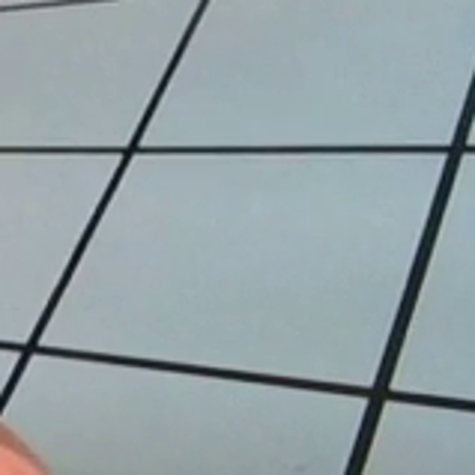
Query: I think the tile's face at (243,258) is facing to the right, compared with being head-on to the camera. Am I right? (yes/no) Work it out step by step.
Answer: Normal (right, down, forward): (-0.20, -0.71, -0.67)
Result: No.
